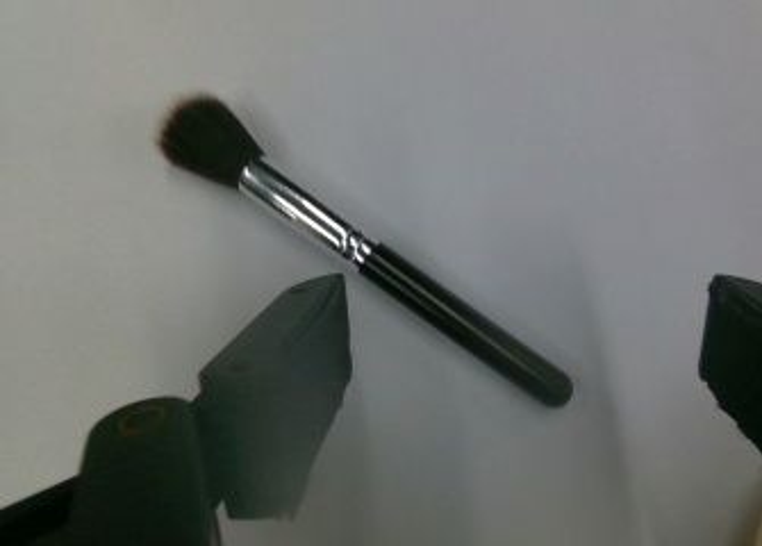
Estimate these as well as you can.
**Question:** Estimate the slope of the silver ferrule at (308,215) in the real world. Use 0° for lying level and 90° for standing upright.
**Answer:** 1 degree

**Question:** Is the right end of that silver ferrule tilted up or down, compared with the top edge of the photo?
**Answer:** down

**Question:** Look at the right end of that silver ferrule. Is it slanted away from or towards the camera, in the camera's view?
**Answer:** towards

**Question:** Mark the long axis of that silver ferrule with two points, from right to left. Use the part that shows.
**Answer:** (368,256) and (242,171)

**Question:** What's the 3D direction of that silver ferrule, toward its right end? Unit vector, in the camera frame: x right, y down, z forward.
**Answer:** (0.81, 0.55, -0.20)

